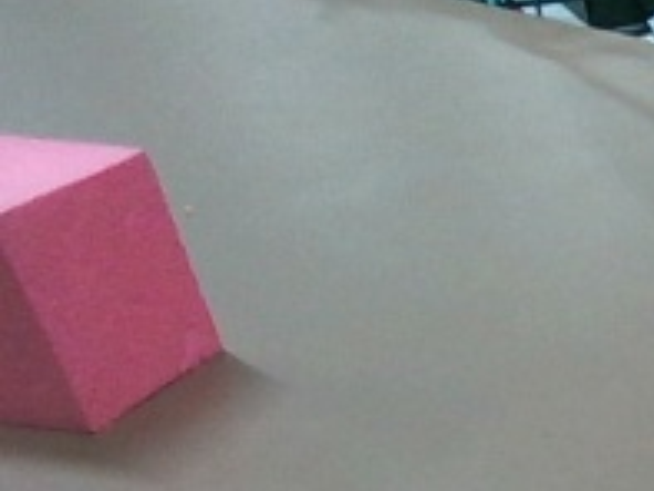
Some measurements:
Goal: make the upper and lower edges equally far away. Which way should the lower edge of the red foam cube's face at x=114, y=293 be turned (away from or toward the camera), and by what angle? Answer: Turn it 2° toward the camera
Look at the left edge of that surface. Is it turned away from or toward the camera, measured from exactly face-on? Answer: Toward the camera
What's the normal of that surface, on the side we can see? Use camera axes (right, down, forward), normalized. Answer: (0.83, 0.02, -0.56)
